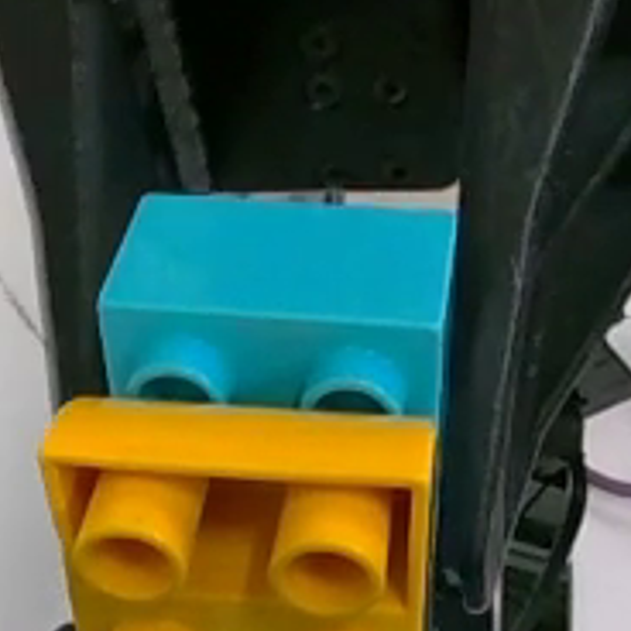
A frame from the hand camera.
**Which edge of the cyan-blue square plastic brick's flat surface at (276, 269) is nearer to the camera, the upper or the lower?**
lower

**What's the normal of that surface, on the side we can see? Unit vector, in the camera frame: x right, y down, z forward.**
x=-0.03, y=-0.78, z=-0.63

